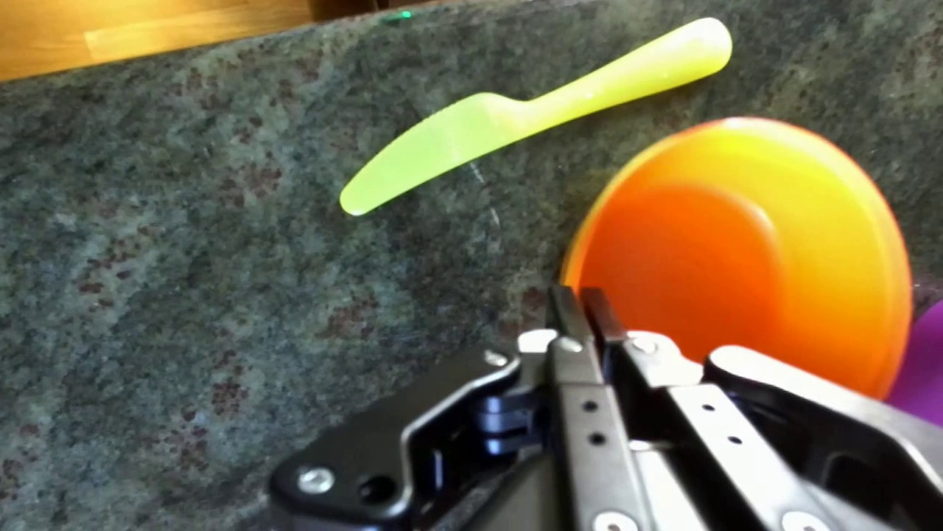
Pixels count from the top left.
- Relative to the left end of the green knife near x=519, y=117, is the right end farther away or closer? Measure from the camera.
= Farther away.
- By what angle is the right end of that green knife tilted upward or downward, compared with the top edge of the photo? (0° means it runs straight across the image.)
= 21 degrees up.
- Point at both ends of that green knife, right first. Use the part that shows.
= x=730, y=37 and x=332, y=186
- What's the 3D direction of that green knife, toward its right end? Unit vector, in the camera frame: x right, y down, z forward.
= x=0.92, y=-0.37, z=0.11
